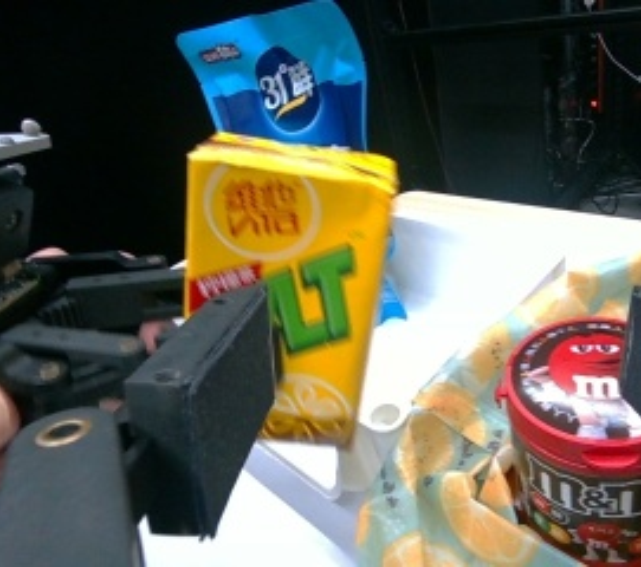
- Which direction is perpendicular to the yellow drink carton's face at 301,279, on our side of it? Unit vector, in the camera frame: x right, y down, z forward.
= x=-0.17, y=0.32, z=-0.93
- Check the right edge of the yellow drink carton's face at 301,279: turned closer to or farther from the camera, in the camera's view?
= Closer.
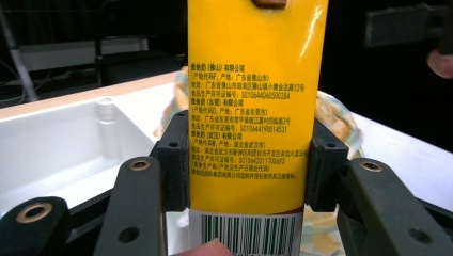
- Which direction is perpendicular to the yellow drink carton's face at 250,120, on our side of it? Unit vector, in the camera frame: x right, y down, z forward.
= x=0.00, y=0.18, z=-0.98
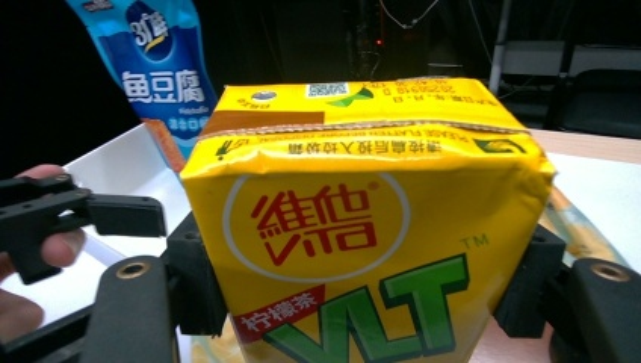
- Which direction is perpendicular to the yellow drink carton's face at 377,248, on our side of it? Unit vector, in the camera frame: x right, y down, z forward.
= x=0.00, y=0.54, z=-0.84
